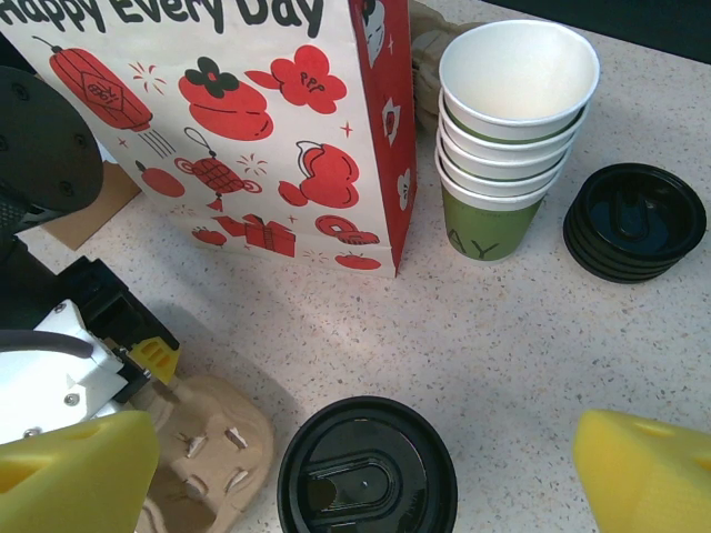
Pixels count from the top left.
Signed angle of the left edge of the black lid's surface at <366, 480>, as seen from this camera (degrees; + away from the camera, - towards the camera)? 6
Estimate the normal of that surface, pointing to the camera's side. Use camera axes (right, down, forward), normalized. (-0.13, -0.45, -0.88)
